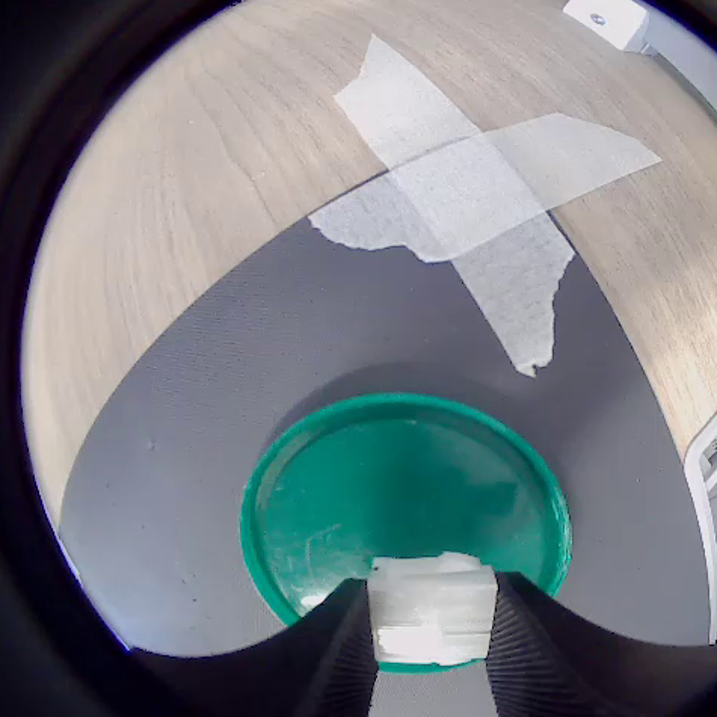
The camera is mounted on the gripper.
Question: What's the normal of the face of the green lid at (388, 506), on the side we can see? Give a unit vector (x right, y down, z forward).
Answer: x=-0.09, y=-0.02, z=-1.00

